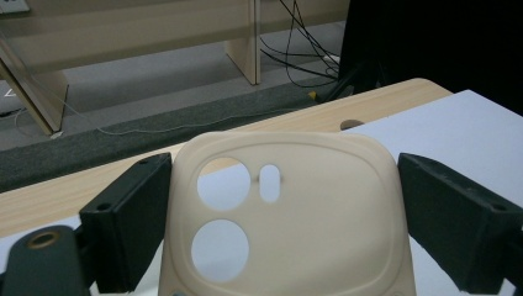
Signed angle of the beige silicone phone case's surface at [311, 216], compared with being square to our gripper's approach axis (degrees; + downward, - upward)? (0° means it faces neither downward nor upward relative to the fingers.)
-28

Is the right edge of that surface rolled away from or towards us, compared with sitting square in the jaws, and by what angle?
towards by 2 degrees

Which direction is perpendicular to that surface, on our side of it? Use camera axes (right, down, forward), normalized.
x=-0.04, y=-0.18, z=-0.98

